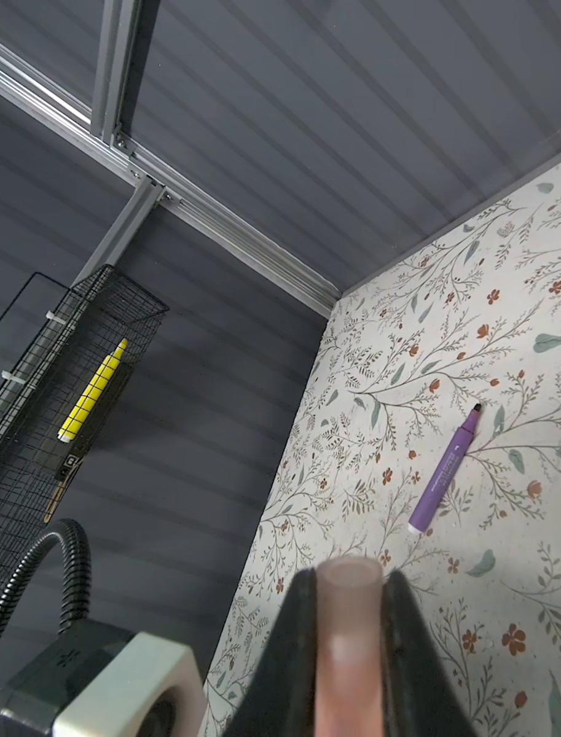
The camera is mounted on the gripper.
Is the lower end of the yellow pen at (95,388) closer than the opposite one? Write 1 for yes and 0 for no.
1
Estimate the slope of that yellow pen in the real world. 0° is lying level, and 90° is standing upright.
2 degrees
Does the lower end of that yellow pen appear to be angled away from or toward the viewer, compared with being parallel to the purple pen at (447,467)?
toward the viewer
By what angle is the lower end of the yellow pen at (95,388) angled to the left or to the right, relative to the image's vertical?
32 degrees to the left
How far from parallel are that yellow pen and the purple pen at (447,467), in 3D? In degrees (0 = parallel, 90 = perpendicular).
24 degrees
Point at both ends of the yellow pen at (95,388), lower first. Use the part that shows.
(62,441) and (126,339)
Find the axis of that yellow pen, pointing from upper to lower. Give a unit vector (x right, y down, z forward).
(-0.38, 0.85, -0.36)
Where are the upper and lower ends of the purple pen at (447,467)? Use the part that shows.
(481,404) and (413,531)
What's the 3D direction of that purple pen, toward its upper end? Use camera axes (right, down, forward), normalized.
(0.51, -0.86, -0.04)
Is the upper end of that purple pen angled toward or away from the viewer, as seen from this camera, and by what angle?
2 degrees toward the viewer
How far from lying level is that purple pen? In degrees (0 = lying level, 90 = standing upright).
1 degree
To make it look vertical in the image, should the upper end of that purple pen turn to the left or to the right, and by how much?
turn it 28 degrees to the left
